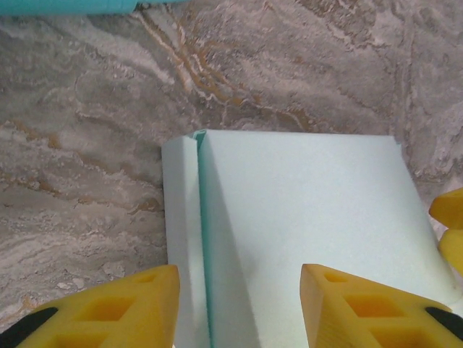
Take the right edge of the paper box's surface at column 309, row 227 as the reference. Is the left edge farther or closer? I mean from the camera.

Closer.

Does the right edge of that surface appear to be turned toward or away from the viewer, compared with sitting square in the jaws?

Away.

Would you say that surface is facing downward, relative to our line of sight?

No.

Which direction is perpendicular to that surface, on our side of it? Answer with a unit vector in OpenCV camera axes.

[0.46, -0.30, -0.84]

